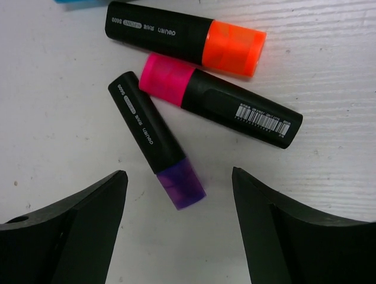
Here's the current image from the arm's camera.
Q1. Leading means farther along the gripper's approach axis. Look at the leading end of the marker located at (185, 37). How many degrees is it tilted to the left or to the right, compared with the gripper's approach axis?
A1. left by 66 degrees

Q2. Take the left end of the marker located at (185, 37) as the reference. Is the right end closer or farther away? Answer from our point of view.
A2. closer

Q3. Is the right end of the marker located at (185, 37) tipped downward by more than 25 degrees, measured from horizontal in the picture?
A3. no

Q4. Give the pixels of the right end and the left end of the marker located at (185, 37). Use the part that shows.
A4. (259, 58) and (106, 16)

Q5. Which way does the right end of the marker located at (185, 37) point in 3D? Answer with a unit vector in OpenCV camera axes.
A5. [0.91, 0.35, -0.22]

